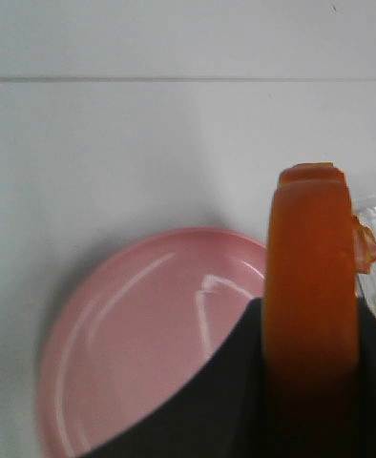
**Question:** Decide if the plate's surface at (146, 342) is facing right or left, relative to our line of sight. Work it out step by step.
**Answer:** Normal (right, down, forward): x=0.36, y=-0.25, z=-0.90
Result: Right.

